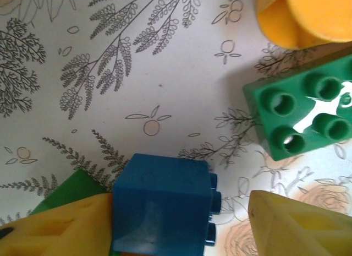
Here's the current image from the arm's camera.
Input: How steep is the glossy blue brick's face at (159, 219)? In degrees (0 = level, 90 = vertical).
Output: 2 degrees
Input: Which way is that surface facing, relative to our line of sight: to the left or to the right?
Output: Left
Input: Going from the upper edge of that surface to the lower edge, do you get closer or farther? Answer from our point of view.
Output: Farther
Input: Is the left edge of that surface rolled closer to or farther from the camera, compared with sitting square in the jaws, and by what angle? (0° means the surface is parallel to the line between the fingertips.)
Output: 4 degrees farther
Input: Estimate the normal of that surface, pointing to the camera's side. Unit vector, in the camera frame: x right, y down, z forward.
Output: [-0.08, 0.23, -0.97]
